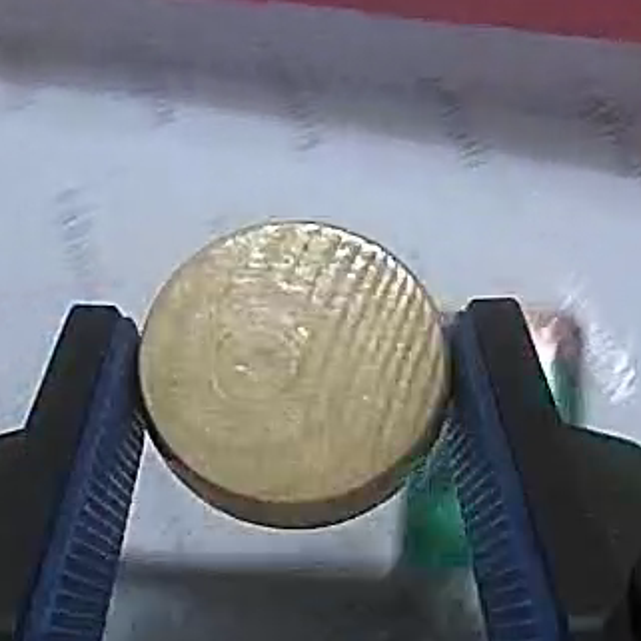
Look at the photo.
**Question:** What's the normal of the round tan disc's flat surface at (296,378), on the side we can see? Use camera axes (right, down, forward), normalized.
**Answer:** (-0.04, -0.37, -0.93)

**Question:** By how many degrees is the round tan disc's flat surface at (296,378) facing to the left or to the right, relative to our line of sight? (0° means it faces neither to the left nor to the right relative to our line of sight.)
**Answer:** to the left by 3°

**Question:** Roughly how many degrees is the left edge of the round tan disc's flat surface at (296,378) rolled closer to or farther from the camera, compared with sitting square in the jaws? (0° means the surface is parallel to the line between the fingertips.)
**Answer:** farther from the camera by 3°

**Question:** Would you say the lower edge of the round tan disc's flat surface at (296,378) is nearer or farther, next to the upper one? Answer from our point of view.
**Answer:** nearer

